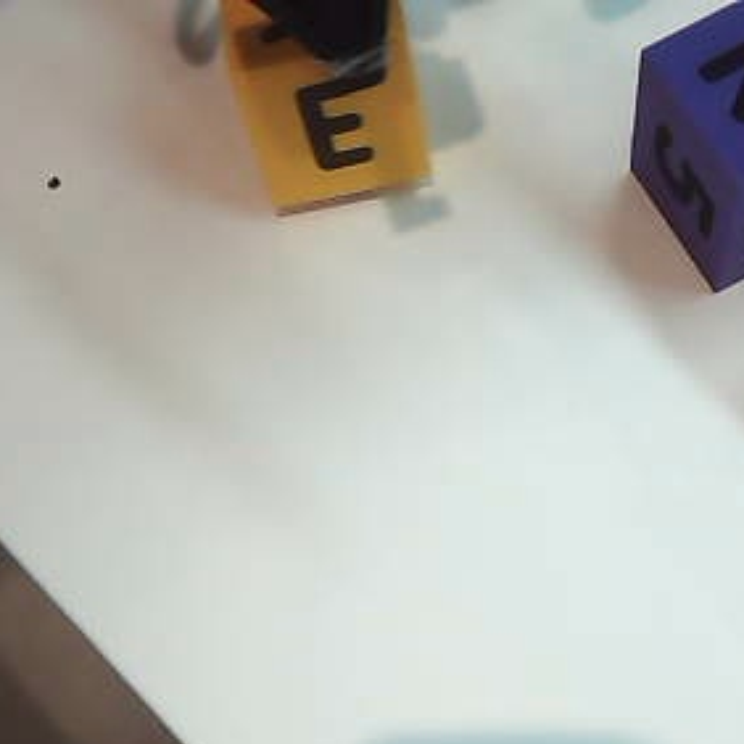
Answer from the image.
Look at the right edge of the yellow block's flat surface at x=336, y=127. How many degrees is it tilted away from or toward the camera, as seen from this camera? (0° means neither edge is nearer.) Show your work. Normal (right, down, forward): [0.09, 0.77, -0.63]
Result: Away from the camera by 5 deg
